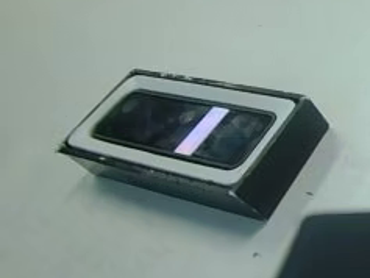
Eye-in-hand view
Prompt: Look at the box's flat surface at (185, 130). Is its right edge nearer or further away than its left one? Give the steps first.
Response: Normal (right, down, forward): [-0.59, -0.57, -0.57]
Result: Nearer.

